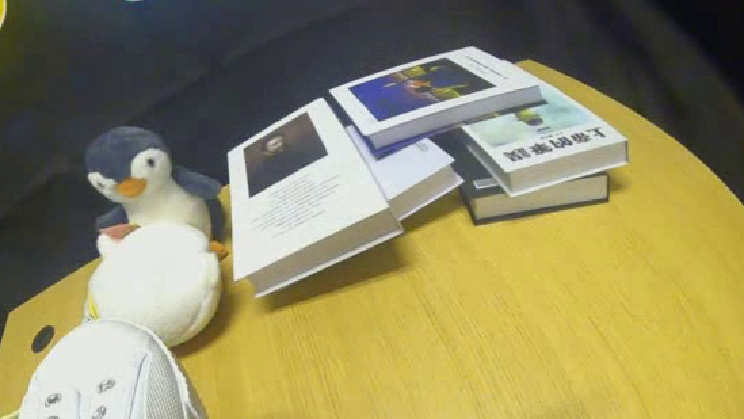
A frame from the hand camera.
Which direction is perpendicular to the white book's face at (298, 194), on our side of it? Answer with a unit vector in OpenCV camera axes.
[-0.42, -0.65, -0.63]
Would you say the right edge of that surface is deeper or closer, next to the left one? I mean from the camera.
Closer
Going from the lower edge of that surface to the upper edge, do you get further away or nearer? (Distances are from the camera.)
Further away
